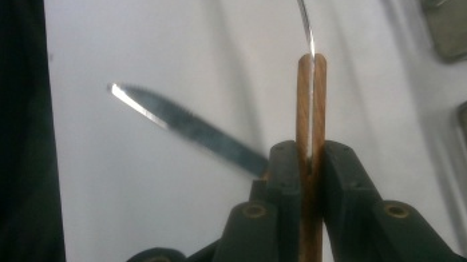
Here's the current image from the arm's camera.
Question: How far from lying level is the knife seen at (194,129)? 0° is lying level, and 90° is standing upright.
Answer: 2°

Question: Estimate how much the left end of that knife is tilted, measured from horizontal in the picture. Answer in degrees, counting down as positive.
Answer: -30

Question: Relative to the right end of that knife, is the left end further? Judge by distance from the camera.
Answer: yes

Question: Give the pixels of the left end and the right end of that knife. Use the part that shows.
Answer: (111,81) and (266,169)

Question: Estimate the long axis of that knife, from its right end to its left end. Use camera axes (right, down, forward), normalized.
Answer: (-0.84, -0.48, 0.24)

